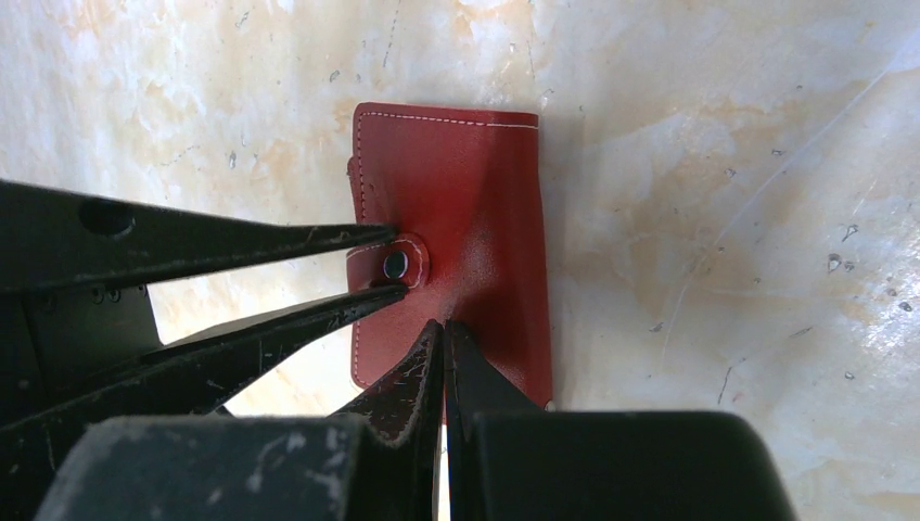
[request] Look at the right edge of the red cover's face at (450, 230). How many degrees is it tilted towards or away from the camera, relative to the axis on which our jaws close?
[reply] 35° towards the camera
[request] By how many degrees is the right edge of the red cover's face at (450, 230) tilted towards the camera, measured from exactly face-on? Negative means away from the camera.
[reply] 36
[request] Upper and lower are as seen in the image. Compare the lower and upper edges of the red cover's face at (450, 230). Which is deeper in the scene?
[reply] the lower edge
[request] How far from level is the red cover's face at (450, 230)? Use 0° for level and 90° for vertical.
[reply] 1°
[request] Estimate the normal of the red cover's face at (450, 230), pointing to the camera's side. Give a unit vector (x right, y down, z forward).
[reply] (-0.56, 0.21, -0.80)
